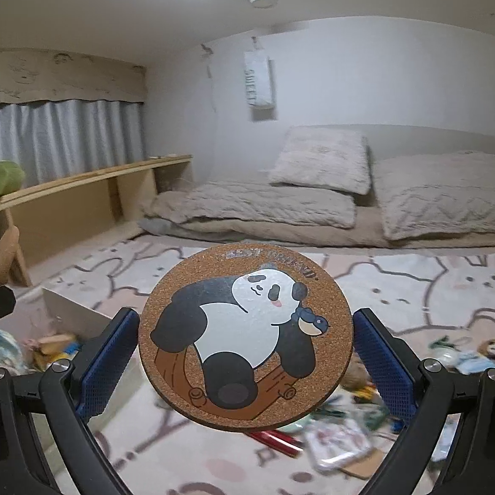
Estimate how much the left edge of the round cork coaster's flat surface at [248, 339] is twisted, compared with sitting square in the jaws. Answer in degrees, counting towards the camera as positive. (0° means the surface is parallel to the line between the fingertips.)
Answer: -1
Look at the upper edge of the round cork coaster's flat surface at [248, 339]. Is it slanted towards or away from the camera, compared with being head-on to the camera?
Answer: away
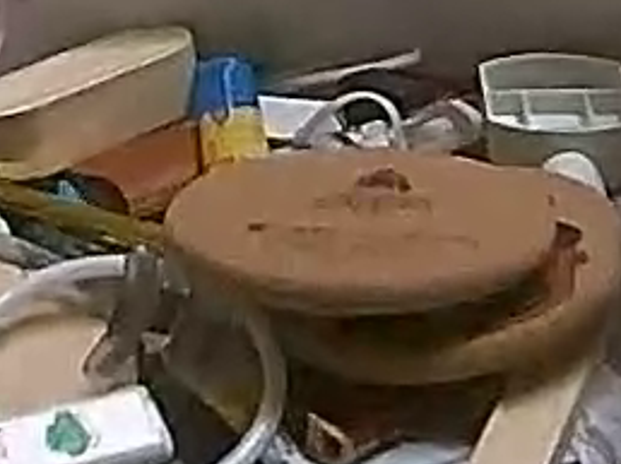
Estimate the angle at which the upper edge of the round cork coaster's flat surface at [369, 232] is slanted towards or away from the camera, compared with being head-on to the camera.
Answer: away by 66 deg
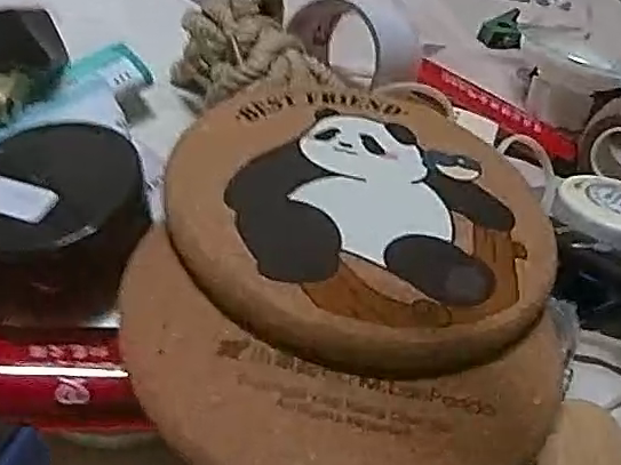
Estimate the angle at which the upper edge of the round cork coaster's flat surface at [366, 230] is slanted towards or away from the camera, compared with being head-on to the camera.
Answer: away by 50 deg
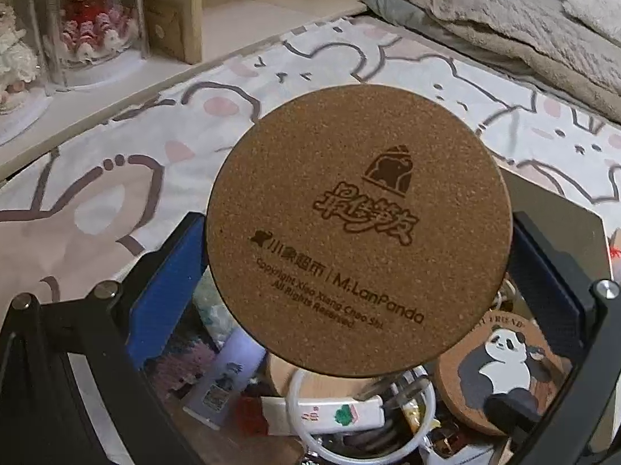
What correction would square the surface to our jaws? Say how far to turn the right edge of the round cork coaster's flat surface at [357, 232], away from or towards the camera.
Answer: turn it away from the camera by 5 deg
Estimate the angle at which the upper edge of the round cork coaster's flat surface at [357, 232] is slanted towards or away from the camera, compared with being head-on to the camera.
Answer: away by 9 deg
